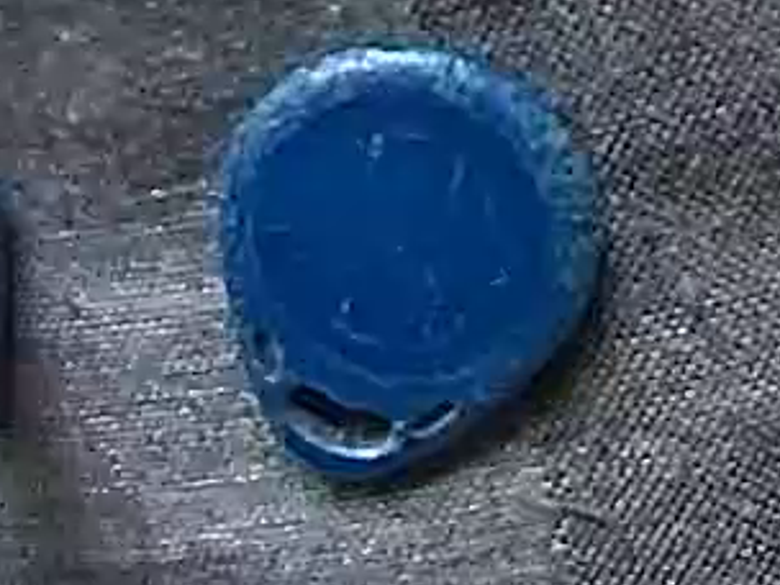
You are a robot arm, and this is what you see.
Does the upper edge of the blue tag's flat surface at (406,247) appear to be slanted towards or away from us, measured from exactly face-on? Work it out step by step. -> Normal (right, down, forward): (-0.11, 0.33, -0.94)
Result: Towards us
